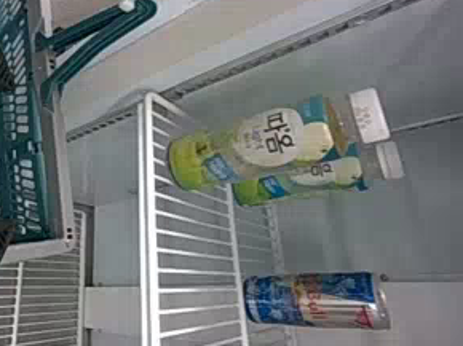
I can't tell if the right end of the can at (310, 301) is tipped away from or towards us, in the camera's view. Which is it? Towards us
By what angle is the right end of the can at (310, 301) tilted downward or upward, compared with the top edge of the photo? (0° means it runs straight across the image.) 1° downward
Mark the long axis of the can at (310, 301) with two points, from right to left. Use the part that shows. (385, 302) and (245, 300)
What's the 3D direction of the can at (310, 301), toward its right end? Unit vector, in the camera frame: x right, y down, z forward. x=0.89, y=-0.22, z=-0.40
